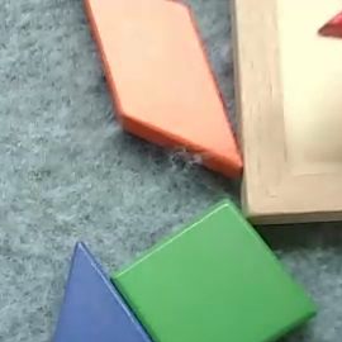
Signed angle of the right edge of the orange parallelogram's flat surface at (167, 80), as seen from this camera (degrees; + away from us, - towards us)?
2
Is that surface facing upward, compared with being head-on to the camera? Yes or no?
Yes
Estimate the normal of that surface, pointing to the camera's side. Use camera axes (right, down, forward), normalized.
[0.04, -0.39, -0.92]
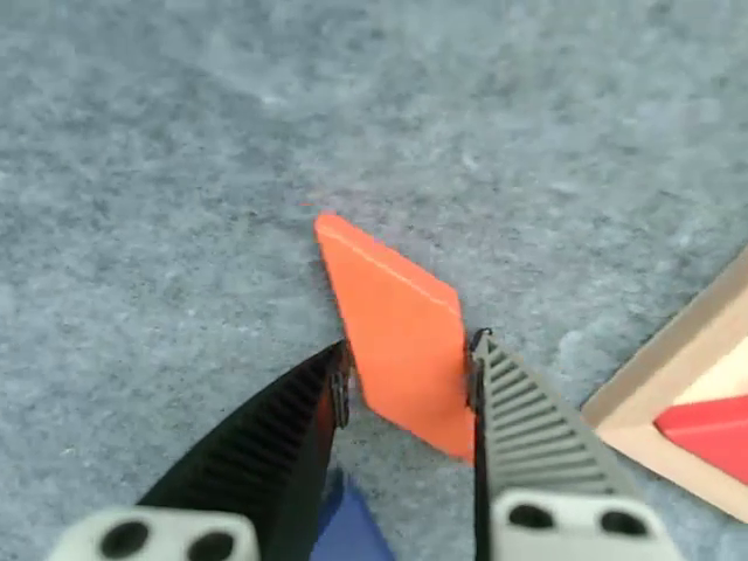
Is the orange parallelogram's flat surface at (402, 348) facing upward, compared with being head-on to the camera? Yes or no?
No
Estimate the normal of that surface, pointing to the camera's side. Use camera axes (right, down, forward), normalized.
[-0.10, 0.51, -0.86]
